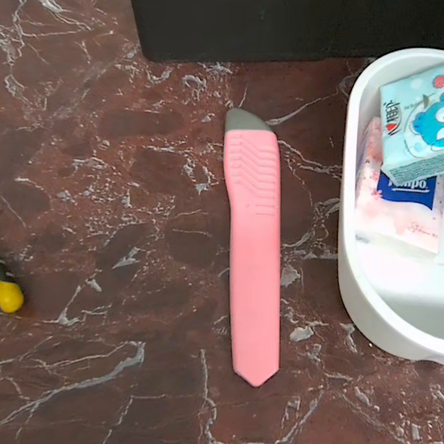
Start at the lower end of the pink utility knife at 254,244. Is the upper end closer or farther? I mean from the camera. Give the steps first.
Ends: upper 249,108; lower 259,386
Axis, lower to upper (right, down, forward): x=-0.01, y=-0.93, z=0.37
Result: farther
